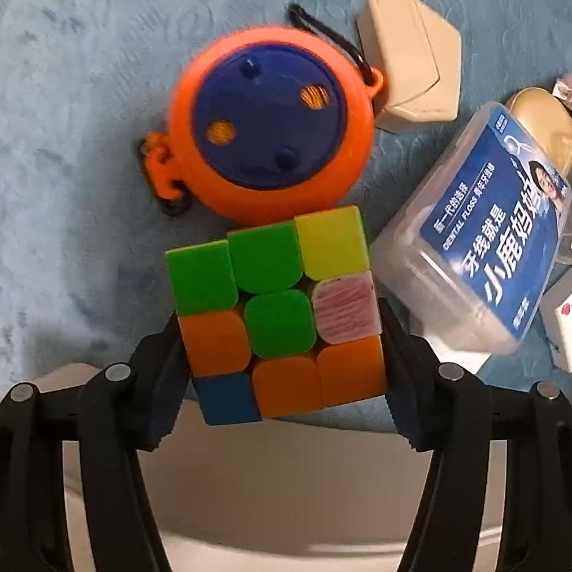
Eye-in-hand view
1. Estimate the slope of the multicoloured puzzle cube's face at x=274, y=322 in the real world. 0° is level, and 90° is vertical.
4°
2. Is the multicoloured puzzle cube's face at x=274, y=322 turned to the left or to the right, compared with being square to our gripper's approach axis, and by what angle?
to the left by 3°
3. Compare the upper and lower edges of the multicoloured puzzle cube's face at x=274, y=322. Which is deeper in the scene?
the lower edge
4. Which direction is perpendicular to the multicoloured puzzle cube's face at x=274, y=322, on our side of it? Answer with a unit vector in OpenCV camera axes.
[-0.03, 0.16, -0.99]
